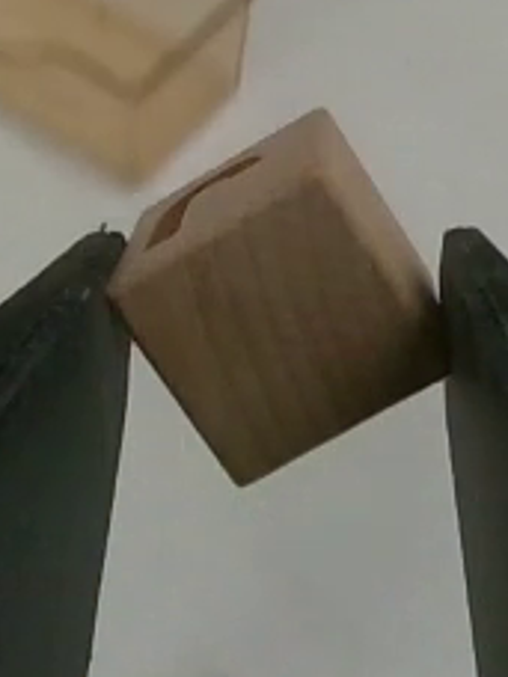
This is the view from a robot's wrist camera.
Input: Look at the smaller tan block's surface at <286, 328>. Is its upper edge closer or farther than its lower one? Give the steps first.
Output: Normal (right, down, forward): [-0.03, 0.44, -0.90]
Result: Closer.
